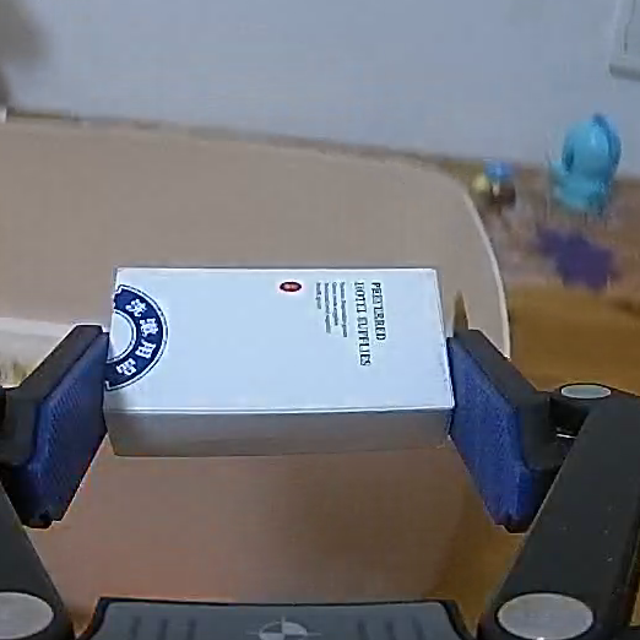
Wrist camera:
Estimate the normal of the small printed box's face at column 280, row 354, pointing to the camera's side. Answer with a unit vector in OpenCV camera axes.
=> [0.04, -0.57, -0.82]
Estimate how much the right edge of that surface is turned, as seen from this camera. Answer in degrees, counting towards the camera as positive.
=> 0
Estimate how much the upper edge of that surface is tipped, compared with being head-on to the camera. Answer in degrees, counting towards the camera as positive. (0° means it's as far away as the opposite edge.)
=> -32
